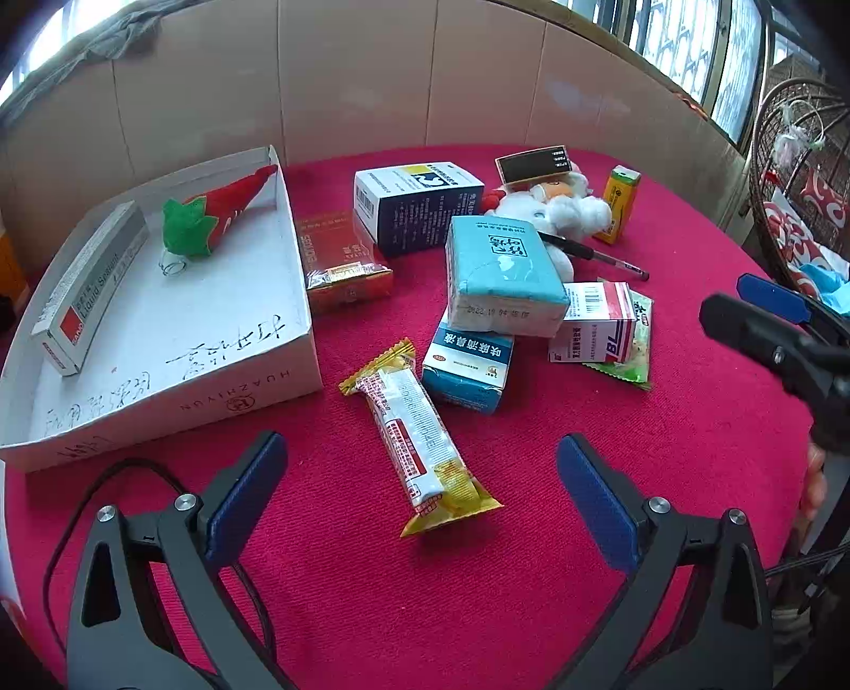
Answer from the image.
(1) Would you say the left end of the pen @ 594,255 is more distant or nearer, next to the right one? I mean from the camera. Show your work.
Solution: Ends: left 537,238; right 650,275
Axis, right to left (right, down, forward): [-0.93, -0.02, -0.37]
Result: nearer
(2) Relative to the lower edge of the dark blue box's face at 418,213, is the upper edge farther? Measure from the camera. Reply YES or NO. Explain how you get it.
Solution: Normal (right, down, forward): [0.46, 0.70, -0.55]
Result: NO
